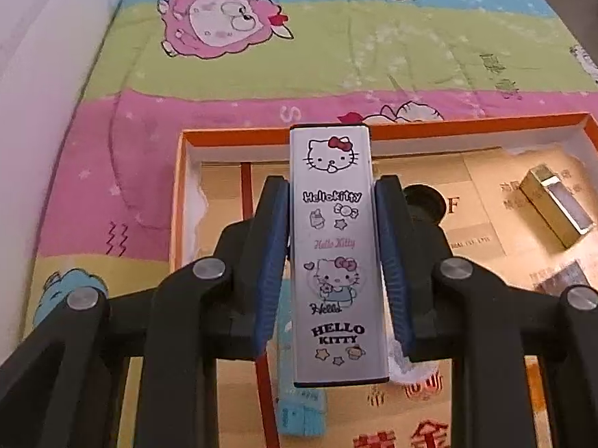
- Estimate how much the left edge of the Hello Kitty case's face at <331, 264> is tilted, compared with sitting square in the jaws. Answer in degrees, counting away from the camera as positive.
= -1
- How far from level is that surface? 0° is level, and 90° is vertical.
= 16°
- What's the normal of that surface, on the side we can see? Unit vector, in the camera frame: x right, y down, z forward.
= (-0.04, -0.22, -0.97)
